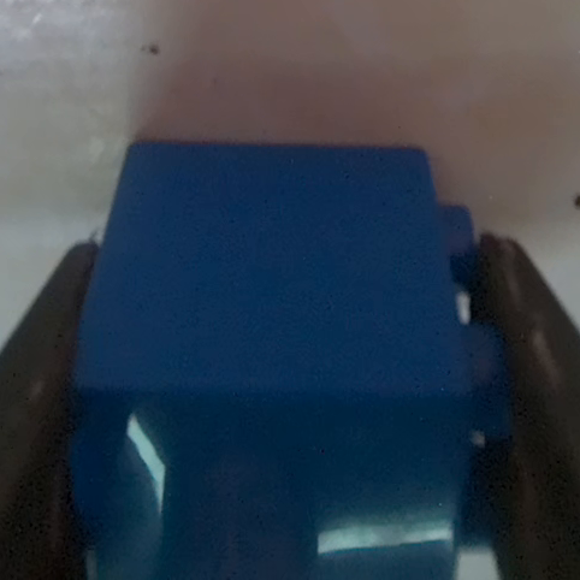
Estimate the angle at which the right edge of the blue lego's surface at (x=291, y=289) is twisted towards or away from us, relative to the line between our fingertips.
away by 1°
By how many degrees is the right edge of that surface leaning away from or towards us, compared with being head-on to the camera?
away by 1°
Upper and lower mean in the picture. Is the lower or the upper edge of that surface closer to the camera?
lower
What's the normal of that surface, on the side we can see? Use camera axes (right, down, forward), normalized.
(0.02, -0.66, -0.75)
